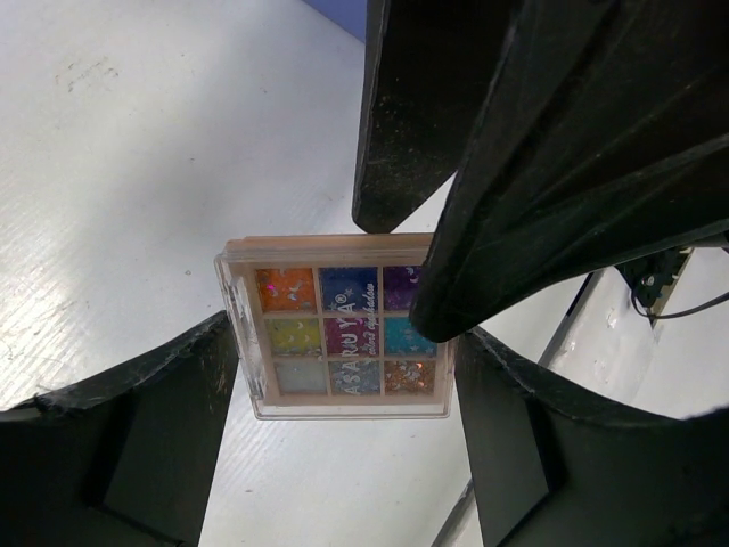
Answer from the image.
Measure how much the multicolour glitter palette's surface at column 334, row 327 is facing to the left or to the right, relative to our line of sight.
Left by 4 deg.
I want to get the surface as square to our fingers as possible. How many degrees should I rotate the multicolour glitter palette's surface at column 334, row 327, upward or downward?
Turn it down by 19 deg.
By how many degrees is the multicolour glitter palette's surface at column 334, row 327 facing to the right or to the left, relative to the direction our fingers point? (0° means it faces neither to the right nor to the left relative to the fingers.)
Right by 1 deg.
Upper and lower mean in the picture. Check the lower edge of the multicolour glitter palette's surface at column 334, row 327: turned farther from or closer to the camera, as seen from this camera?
Farther.
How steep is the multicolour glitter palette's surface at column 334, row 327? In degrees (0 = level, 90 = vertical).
39 deg.
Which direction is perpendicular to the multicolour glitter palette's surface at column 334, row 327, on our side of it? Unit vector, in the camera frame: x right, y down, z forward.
(0.00, 0.51, -0.86)
